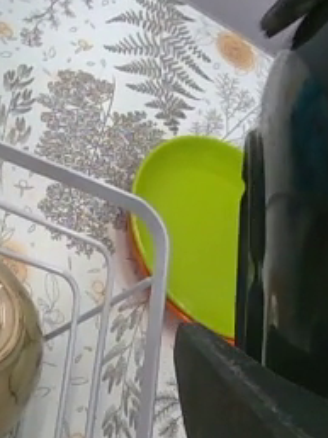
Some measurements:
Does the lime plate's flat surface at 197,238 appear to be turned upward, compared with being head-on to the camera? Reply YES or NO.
YES

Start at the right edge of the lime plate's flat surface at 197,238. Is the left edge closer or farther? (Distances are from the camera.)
Closer.

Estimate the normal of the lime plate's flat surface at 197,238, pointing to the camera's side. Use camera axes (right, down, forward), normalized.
[0.55, -0.47, -0.69]

